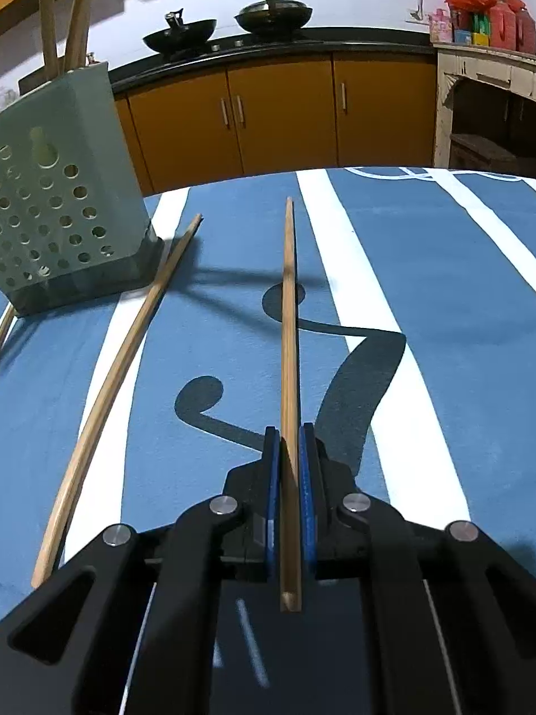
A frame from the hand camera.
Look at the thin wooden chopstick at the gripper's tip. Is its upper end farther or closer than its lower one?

farther

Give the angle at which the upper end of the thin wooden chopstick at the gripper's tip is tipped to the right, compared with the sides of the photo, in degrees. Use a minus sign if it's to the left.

0

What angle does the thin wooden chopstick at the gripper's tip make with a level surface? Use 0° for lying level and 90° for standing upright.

1°

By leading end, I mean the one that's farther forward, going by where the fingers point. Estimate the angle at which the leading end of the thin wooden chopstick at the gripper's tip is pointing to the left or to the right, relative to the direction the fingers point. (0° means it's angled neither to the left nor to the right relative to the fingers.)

0°

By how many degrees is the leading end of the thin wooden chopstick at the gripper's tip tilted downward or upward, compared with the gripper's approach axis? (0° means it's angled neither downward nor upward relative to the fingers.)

up by 34°

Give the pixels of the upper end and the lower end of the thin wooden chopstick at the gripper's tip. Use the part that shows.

(289, 197) and (290, 612)

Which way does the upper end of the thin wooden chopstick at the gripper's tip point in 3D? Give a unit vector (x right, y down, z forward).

x=0.04, y=-0.77, z=0.64

